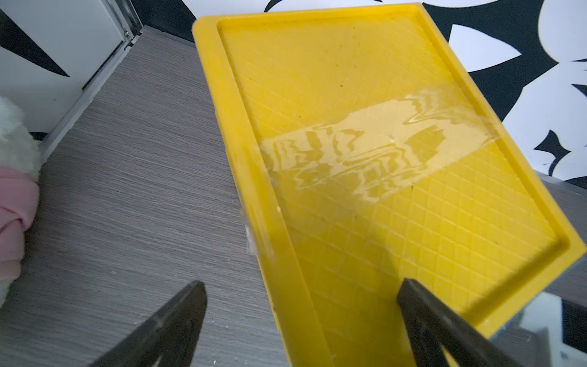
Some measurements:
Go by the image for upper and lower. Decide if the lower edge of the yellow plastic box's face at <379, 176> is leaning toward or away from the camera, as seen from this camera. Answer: toward
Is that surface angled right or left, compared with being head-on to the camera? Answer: right
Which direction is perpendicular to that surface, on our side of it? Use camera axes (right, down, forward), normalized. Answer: [0.17, -0.32, -0.93]
